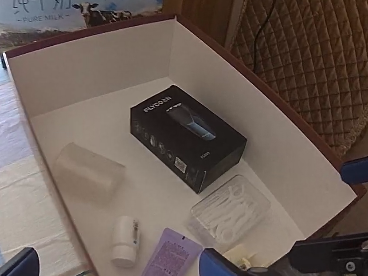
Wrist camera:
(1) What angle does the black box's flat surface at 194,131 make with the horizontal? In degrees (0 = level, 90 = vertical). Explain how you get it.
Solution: Normal (right, down, forward): (0.15, -0.67, -0.73)
Up: (0.15, -0.68, -0.71)
Result: 1°
